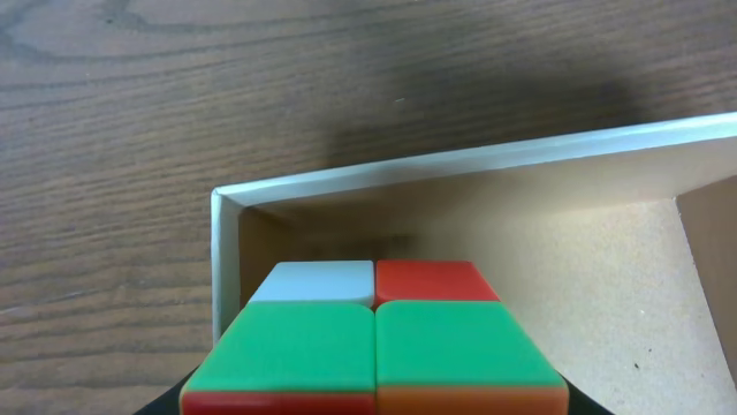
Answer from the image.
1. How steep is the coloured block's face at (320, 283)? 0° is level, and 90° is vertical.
62 degrees
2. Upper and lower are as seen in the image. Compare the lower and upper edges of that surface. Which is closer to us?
The lower edge
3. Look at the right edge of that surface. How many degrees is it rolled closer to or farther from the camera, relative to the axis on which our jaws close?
Closer to the camera by 1 degree
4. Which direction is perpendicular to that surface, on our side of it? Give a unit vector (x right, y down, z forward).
(-0.01, -0.97, -0.26)
